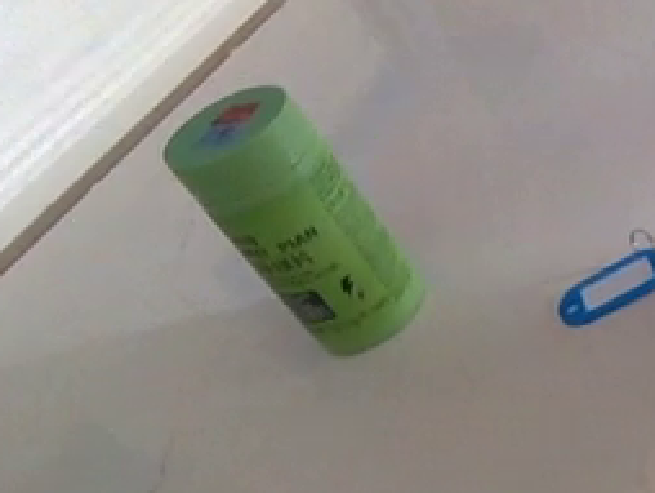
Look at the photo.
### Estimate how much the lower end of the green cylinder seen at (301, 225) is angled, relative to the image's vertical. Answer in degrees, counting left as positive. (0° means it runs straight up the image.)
-38

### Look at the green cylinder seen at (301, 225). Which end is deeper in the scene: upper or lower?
lower

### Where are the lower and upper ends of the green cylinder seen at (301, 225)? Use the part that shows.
(390, 339) and (207, 105)

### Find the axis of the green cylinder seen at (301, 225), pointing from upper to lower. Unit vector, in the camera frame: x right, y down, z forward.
x=0.52, y=0.72, z=0.47

